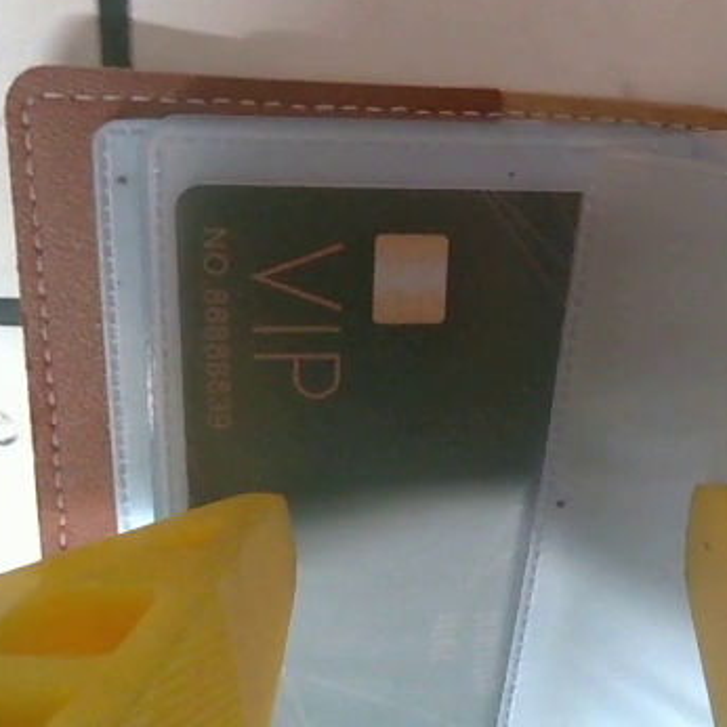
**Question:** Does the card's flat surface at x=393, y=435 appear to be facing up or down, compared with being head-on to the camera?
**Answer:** Down.

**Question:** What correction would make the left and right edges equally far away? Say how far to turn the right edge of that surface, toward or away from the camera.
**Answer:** Turn it 4° toward the camera.

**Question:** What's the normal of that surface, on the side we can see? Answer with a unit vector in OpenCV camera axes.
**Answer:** [0.02, 0.44, -0.90]

